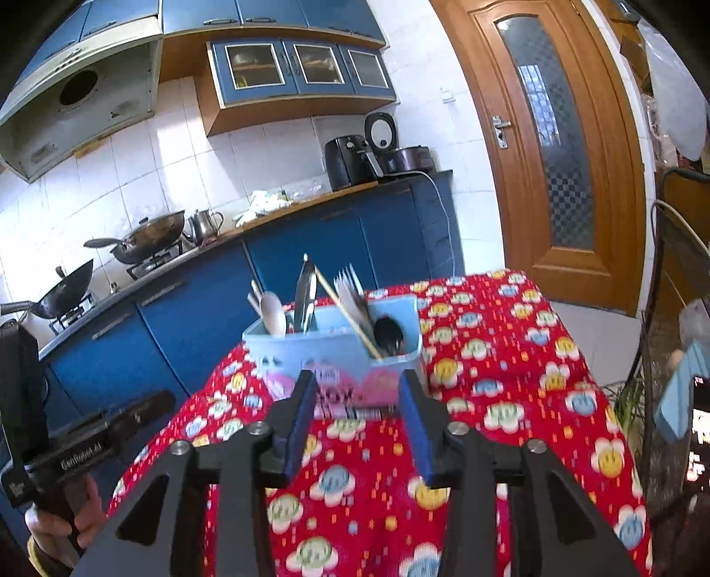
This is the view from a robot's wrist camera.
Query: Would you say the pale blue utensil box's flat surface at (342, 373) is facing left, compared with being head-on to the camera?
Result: Yes
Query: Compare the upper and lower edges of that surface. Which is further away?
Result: The lower edge
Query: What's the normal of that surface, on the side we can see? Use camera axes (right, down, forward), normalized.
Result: (-0.24, 0.34, -0.91)
